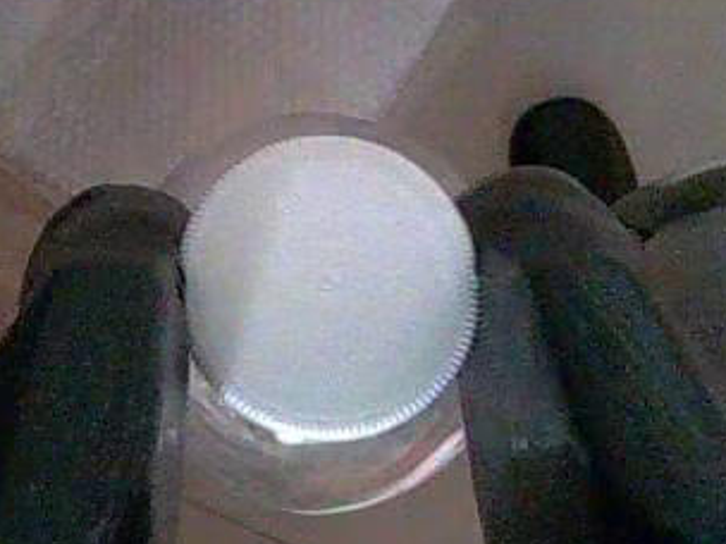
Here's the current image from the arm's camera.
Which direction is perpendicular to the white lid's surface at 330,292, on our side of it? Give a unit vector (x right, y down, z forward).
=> (0.09, -0.11, -0.99)
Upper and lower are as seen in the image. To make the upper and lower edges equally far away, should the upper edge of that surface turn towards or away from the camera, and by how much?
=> Turn it towards the camera by 5°
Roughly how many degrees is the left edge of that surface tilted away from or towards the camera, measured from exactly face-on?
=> Towards by 3°
